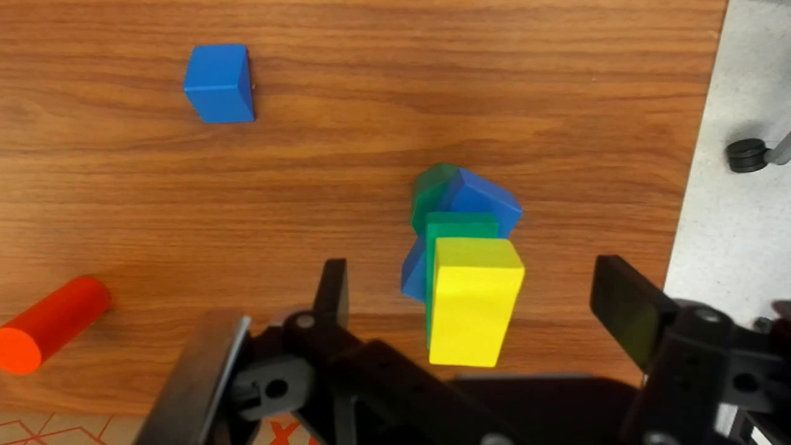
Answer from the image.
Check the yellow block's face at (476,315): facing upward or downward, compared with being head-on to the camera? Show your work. Normal (right, down, forward): x=-0.05, y=0.61, z=-0.79
Result: down
